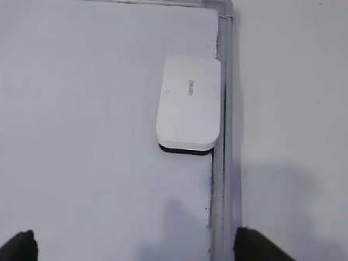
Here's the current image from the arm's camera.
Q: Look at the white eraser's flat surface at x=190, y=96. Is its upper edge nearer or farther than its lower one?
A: Farther.
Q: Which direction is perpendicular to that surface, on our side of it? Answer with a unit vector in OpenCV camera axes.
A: (0.09, -0.71, -0.70)
